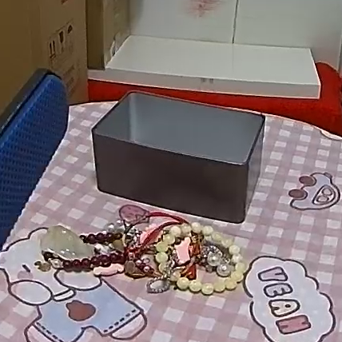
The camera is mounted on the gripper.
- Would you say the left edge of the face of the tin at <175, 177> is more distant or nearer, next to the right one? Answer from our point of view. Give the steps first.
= Normal (right, down, forward): [-0.32, 0.55, -0.77]
Result: More distant
